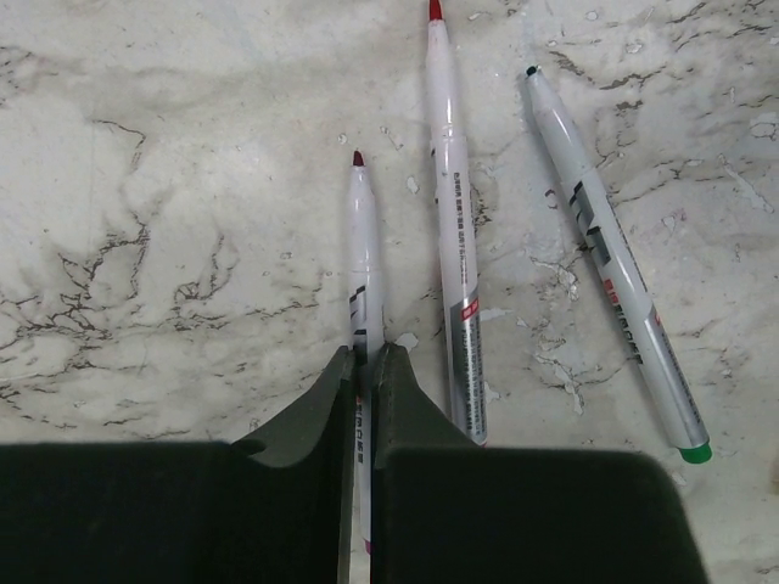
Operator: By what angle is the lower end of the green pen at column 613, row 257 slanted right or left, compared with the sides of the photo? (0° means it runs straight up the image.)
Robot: right by 24 deg
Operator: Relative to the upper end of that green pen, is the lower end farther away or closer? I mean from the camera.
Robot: farther away
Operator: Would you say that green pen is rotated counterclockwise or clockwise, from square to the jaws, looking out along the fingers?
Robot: counterclockwise
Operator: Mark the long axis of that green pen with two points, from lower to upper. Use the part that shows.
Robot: column 702, row 463 and column 529, row 67
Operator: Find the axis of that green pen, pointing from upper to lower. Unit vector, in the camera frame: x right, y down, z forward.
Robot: [0.47, 0.86, 0.17]
